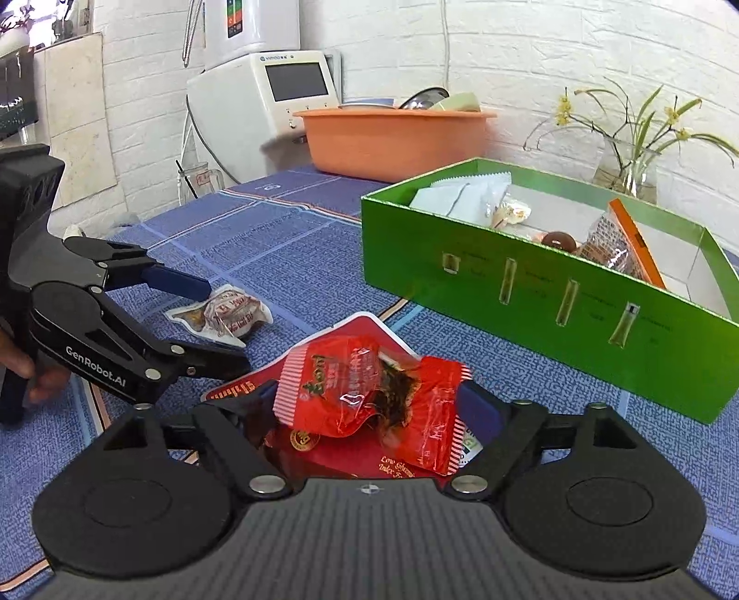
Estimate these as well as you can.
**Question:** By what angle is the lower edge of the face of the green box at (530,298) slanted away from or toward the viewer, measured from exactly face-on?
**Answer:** 29 degrees away

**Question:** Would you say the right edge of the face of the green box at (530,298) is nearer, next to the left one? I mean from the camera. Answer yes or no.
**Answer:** yes

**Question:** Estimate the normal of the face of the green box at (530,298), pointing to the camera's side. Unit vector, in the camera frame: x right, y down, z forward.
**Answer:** [-0.63, 0.47, -0.61]

